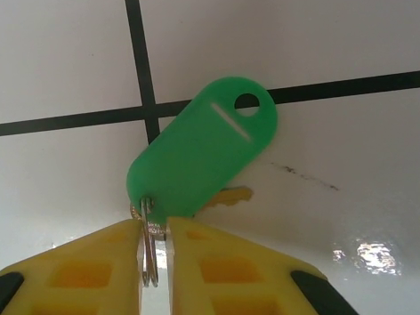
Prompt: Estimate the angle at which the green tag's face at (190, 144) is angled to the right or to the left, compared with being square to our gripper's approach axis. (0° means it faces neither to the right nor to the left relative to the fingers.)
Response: 13 degrees to the left

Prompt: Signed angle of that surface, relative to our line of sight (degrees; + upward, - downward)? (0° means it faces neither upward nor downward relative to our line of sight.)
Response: -12

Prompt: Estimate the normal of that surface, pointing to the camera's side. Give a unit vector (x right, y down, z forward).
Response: x=-0.05, y=0.24, z=-0.97

